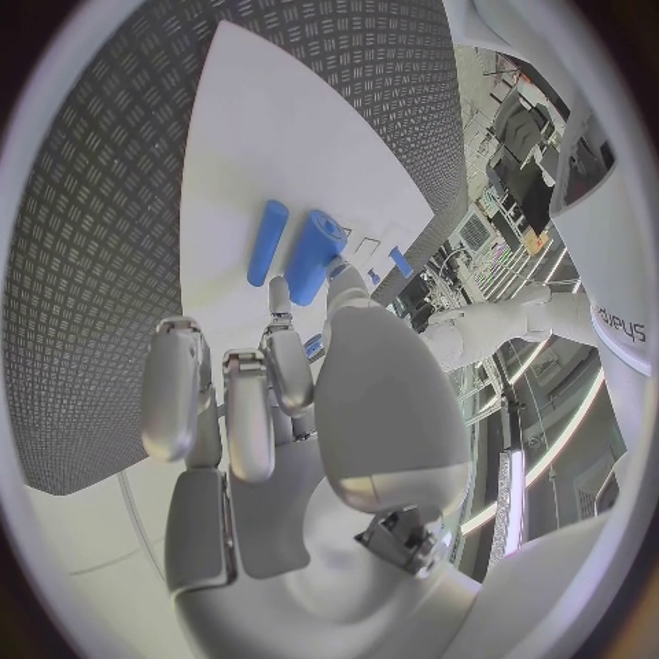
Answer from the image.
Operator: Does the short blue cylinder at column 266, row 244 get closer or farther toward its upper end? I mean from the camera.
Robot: closer
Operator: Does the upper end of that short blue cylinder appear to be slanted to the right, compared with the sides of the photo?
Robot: yes
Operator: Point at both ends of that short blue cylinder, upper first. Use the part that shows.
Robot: column 280, row 202 and column 253, row 285
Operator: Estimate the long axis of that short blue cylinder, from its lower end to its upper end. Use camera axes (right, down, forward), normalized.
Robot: [0.52, -0.55, -0.66]
